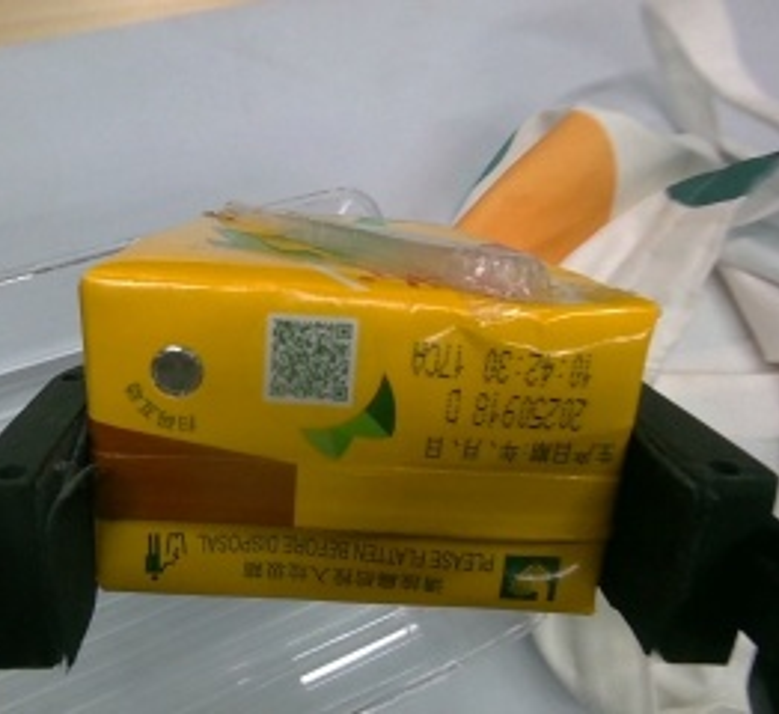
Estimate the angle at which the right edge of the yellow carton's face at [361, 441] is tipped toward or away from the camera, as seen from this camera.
5 degrees away
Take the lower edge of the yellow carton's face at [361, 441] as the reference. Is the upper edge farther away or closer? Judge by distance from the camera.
closer
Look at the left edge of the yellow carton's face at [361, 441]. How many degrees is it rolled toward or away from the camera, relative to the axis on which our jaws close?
2 degrees away
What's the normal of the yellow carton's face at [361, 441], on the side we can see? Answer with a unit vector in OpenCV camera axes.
x=0.13, y=0.29, z=-0.95
